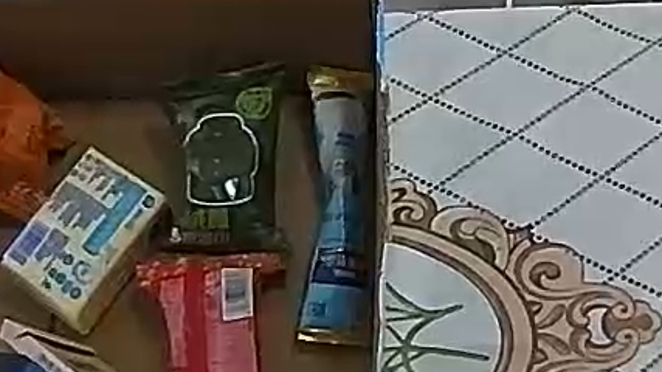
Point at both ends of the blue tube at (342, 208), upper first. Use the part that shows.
(344, 72) and (340, 344)

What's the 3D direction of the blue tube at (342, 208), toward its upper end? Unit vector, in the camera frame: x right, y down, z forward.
(0.02, -0.94, 0.34)

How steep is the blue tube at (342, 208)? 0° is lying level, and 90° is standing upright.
8 deg

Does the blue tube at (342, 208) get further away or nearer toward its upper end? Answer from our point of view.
further away

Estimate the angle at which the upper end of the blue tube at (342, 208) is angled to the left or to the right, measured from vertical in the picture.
right by 1 deg

